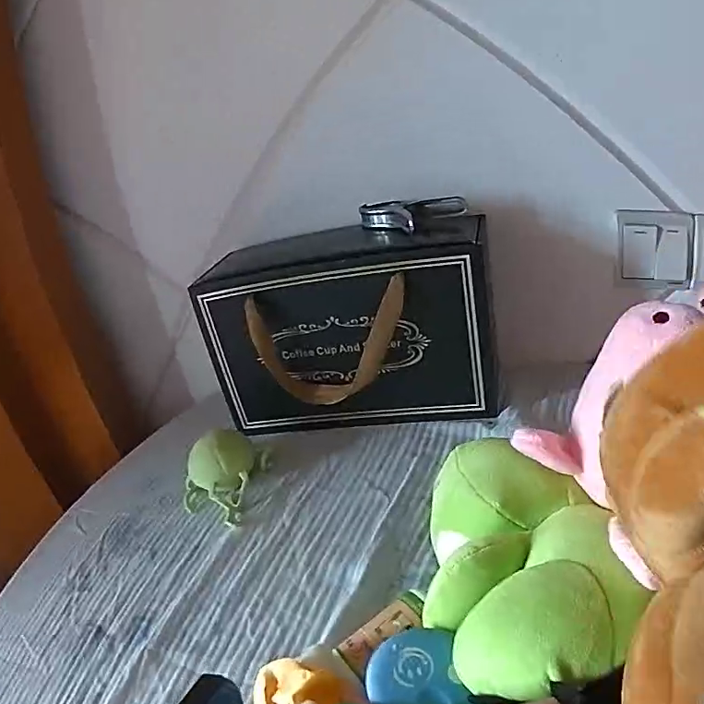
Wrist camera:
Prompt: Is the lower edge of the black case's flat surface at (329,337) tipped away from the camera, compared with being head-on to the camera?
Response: yes

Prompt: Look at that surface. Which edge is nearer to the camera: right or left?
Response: right

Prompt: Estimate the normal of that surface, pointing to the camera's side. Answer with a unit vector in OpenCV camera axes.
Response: x=-0.21, y=0.45, z=-0.87

